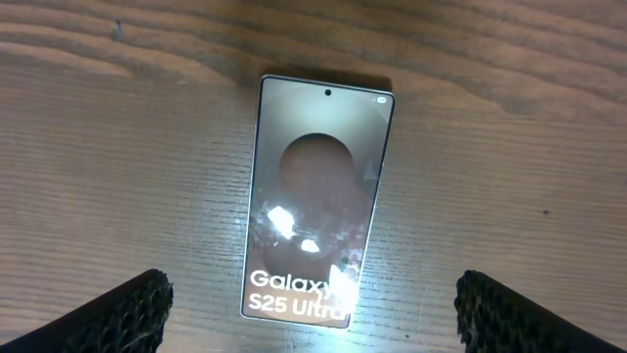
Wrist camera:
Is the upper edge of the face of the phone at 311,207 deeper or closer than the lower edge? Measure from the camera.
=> Closer
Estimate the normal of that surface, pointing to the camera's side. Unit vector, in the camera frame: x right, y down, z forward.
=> [-0.01, 0.28, -0.96]
